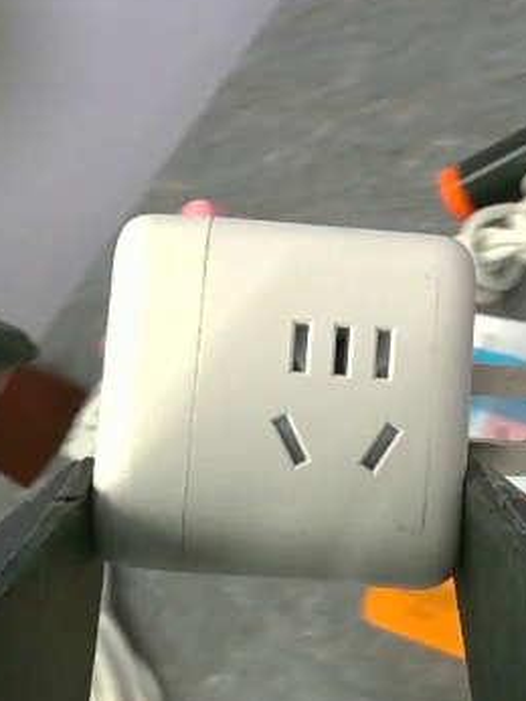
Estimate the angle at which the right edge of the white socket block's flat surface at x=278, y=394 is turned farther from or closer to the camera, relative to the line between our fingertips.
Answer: 0°
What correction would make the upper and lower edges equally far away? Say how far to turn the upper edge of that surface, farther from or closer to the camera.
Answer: Turn it 4° closer to the camera
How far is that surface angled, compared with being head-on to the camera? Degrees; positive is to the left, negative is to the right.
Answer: 1
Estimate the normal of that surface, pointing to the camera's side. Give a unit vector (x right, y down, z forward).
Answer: (-0.03, -0.13, -0.99)
